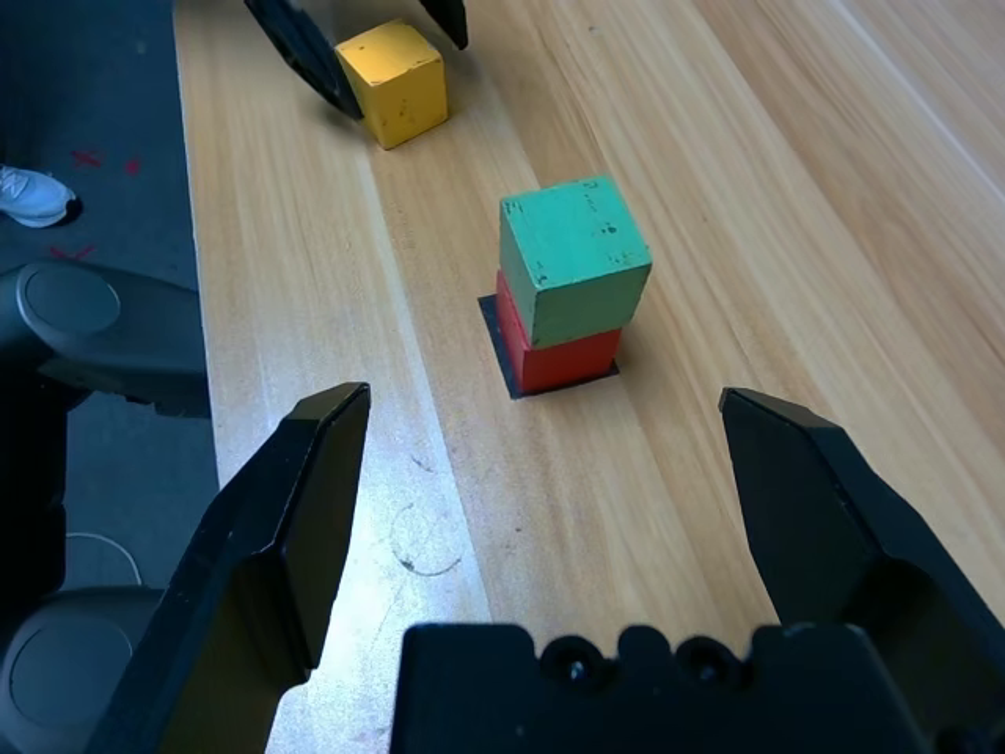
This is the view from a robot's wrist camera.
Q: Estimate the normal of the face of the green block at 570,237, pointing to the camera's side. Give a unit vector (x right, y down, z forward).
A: (0.01, -0.46, -0.89)
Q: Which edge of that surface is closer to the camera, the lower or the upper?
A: Lower
